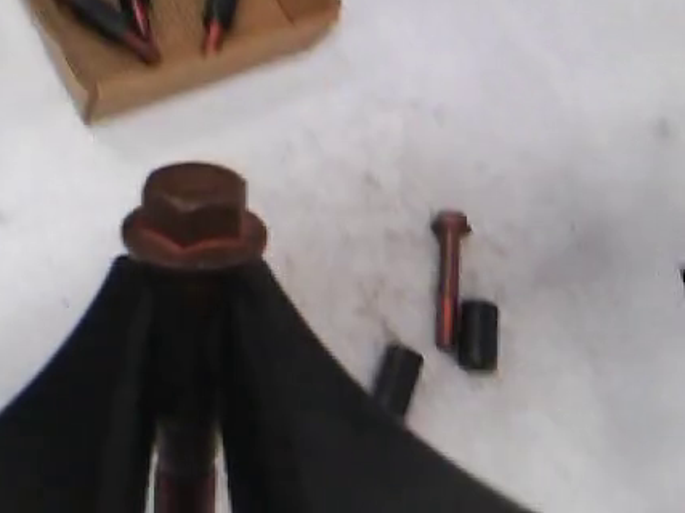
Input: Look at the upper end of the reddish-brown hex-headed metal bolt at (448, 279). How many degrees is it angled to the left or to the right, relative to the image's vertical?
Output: To the right by 2°.
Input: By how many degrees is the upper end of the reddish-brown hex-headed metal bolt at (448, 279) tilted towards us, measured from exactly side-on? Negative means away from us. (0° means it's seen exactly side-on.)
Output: -27
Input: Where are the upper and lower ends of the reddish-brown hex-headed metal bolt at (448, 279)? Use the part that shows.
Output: (451, 211) and (446, 350)
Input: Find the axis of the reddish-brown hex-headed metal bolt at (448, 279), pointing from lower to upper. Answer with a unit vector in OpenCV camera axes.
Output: [0.13, -0.88, 0.45]
